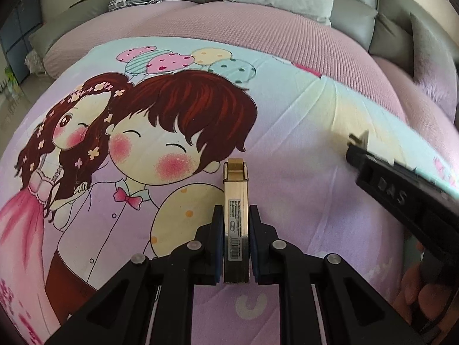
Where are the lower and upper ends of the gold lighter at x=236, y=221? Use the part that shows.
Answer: x=237, y=283 and x=235, y=158
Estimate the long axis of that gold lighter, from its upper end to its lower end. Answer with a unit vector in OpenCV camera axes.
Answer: x=0.00, y=0.91, z=-0.41
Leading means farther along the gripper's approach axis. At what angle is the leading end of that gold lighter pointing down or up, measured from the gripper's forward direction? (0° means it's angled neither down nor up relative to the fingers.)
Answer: Up by 48 degrees.
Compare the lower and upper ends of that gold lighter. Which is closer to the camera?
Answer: The lower end.
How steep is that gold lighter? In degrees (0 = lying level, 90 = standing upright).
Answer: 1 degree.
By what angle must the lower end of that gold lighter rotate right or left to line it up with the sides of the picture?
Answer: Turn it left by 1 degree.
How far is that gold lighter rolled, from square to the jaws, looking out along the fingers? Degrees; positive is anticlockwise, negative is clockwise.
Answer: 1
